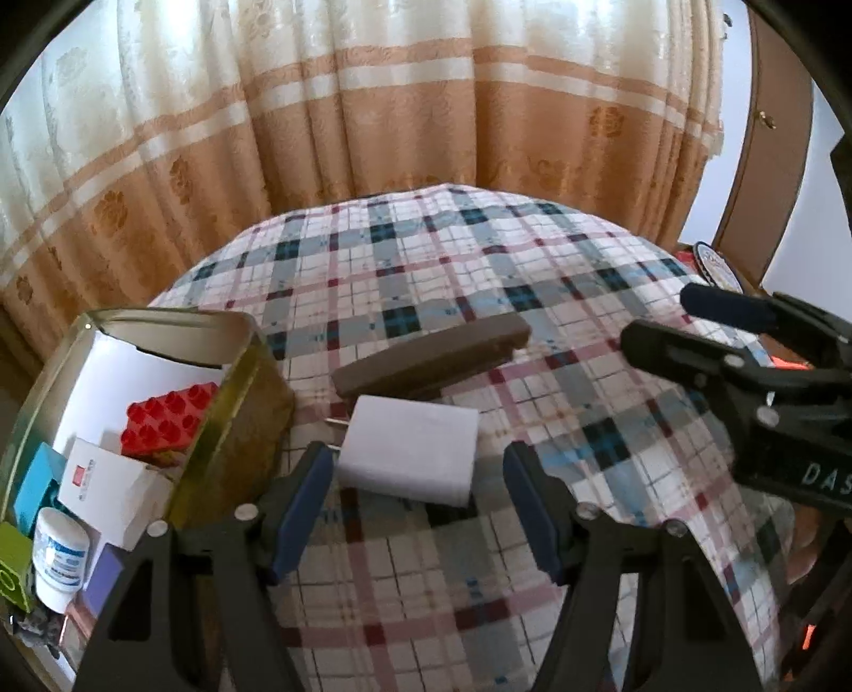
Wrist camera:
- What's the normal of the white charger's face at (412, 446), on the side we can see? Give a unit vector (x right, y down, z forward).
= [-0.06, -0.64, -0.77]
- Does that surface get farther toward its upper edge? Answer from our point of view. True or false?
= true
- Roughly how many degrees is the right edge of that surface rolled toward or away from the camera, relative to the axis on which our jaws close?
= 6 degrees toward
